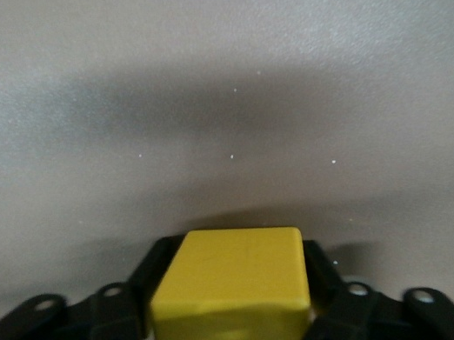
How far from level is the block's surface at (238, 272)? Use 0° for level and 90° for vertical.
86°
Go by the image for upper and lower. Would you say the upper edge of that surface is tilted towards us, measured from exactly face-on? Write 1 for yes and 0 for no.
0
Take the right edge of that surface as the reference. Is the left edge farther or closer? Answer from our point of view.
Farther
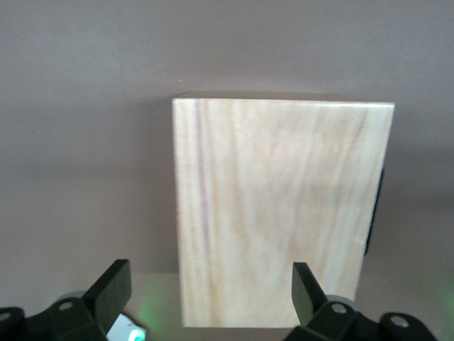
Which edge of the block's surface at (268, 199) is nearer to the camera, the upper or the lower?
The upper edge
